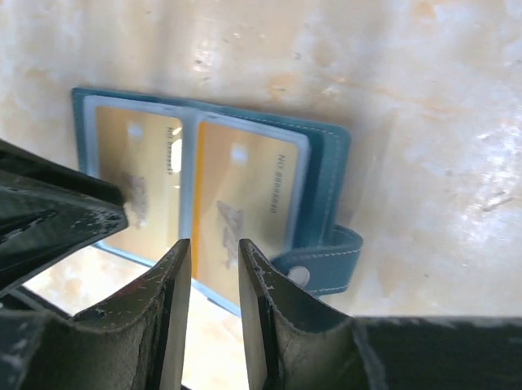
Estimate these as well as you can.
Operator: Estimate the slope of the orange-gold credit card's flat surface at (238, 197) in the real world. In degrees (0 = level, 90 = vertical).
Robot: 5 degrees
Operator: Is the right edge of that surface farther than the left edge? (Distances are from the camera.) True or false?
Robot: false
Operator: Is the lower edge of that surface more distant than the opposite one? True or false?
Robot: true
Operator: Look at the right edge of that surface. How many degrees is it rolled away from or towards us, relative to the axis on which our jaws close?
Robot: 31 degrees towards
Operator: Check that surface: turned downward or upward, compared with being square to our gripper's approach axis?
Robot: up
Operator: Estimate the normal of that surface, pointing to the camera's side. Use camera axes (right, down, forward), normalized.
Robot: (-0.41, 0.28, -0.87)
